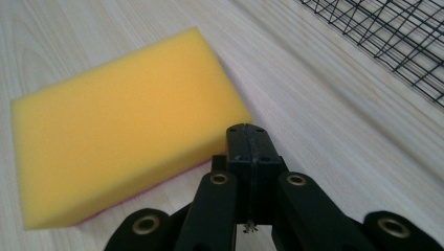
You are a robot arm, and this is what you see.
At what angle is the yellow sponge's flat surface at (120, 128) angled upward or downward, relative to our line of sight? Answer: 25 deg up
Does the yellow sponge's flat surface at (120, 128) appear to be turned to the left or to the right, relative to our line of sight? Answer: left
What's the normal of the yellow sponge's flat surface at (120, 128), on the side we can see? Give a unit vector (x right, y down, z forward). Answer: x=-0.07, y=-0.39, z=-0.92
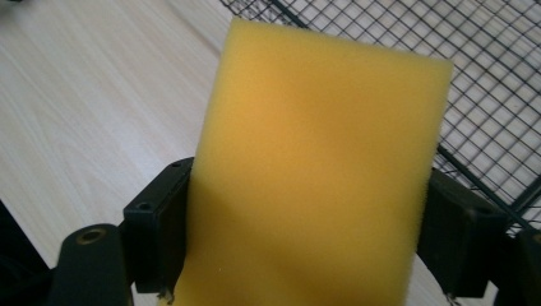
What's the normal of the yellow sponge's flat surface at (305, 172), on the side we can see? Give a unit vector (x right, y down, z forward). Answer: x=-0.06, y=0.02, z=-1.00
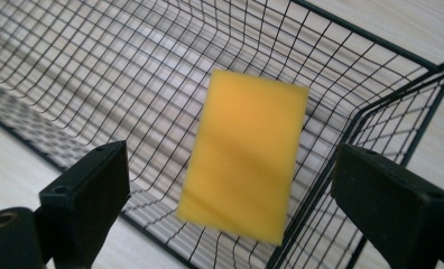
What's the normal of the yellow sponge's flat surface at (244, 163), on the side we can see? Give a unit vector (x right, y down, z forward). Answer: x=-0.02, y=-0.24, z=-0.97
